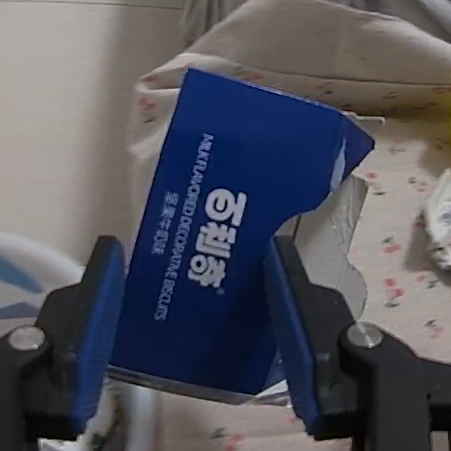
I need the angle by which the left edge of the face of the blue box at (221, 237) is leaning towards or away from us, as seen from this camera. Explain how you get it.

Normal (right, down, forward): (0.10, 0.14, -0.98)
Result: towards by 5°

